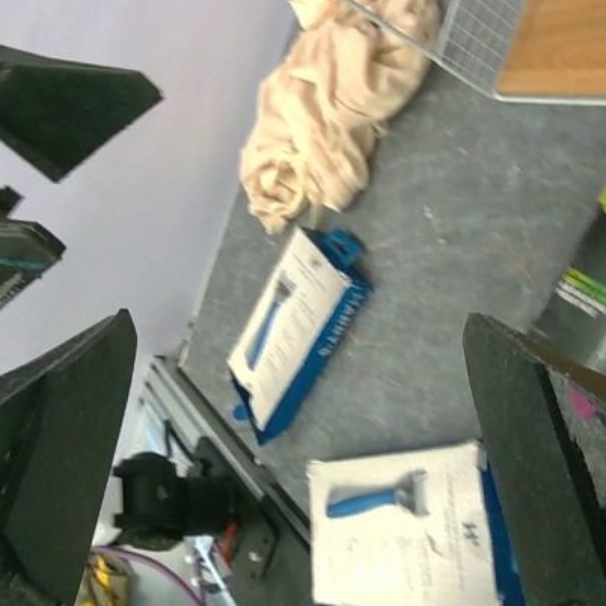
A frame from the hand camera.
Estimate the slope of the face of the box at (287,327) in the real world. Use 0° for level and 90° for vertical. 0°
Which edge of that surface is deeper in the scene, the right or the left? left
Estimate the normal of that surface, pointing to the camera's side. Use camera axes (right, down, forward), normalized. [-0.79, -0.13, -0.60]
